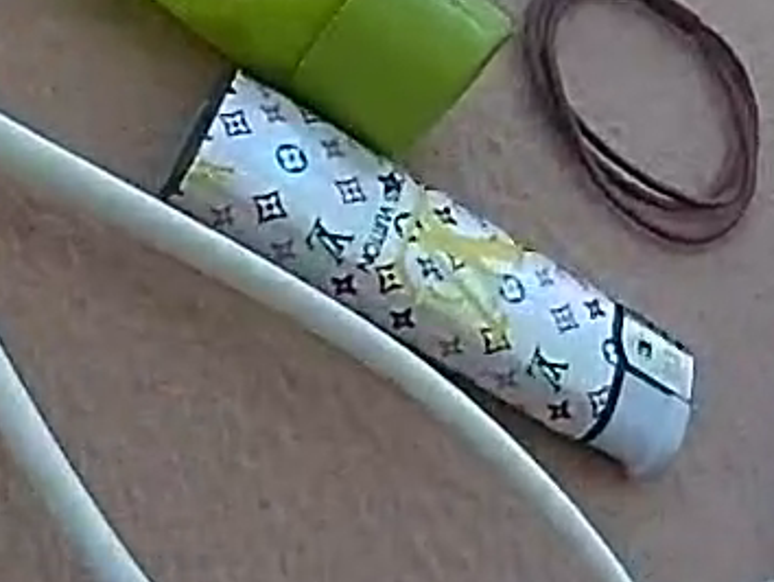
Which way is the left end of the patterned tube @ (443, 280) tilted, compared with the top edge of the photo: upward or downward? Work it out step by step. Ends: left (196, 128); right (686, 436)
Result: up
